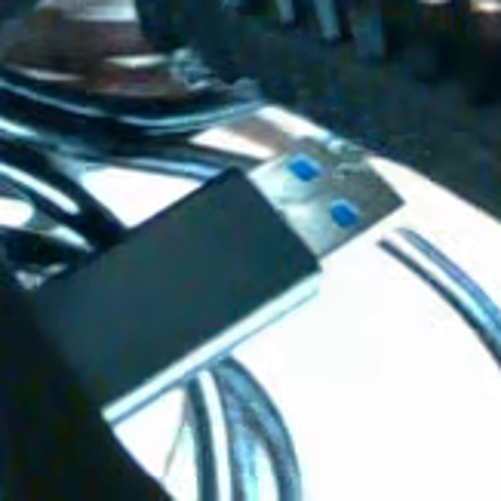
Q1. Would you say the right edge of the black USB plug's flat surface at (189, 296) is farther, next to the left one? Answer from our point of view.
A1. yes

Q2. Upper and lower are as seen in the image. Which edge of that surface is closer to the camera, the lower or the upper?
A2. lower

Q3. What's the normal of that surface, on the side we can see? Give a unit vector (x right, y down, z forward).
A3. (0.22, -0.27, -0.94)

